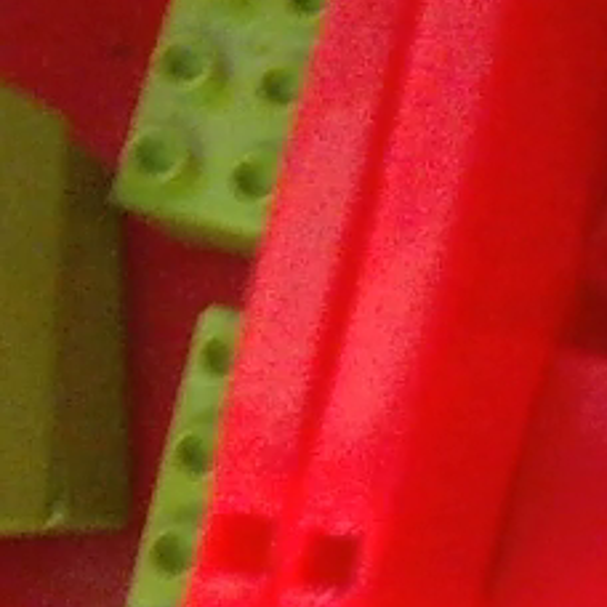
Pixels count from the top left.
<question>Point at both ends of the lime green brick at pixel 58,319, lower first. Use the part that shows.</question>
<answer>68,531 and 47,94</answer>
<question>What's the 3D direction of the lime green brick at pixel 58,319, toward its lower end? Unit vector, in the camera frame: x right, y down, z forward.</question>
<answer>x=-0.03, y=1.00, z=-0.03</answer>
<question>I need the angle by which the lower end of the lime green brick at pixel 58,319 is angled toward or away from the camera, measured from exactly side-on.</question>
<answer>0 degrees</answer>
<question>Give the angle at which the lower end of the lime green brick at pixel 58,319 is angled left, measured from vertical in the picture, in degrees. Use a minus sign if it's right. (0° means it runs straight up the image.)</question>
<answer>-3</answer>
